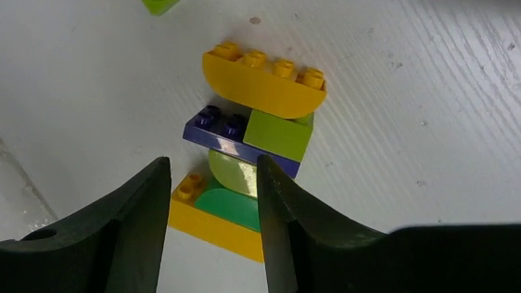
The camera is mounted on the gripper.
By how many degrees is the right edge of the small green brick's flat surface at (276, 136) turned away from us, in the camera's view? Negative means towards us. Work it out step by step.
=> Normal (right, down, forward): [-0.15, 0.34, -0.93]
Result: -6
